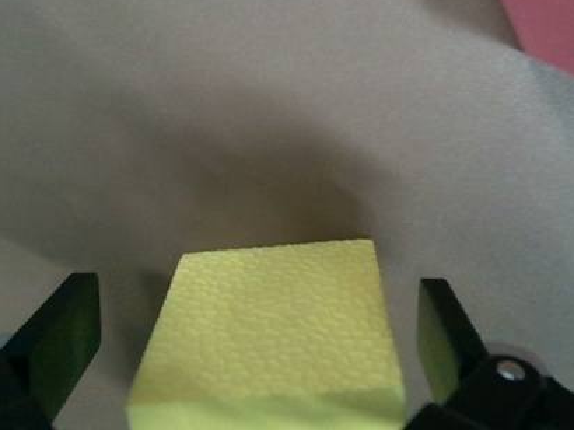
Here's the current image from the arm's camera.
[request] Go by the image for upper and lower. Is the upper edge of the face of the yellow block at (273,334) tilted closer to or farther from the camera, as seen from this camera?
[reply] farther
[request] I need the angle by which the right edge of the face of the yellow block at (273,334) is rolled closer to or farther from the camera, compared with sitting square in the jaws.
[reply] 4° closer
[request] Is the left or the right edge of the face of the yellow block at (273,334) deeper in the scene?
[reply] left
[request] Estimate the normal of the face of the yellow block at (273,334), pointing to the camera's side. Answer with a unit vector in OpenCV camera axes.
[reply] x=-0.10, y=-0.88, z=-0.46
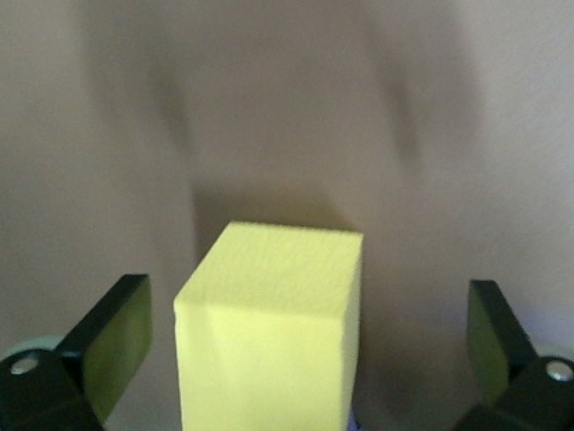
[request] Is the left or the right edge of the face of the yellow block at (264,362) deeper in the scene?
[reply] left
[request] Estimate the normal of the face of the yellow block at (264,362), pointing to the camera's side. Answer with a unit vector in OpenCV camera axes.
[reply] x=-0.20, y=0.40, z=-0.89
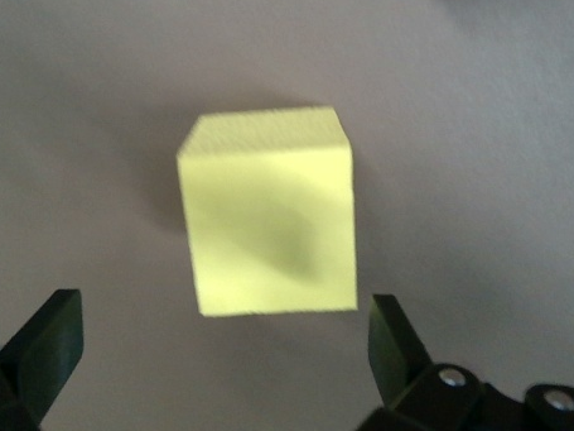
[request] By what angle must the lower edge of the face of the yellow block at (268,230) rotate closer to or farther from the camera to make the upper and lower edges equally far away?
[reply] turn it 28° closer to the camera
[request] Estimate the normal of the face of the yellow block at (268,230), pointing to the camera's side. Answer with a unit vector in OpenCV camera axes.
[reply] x=0.06, y=0.45, z=-0.89
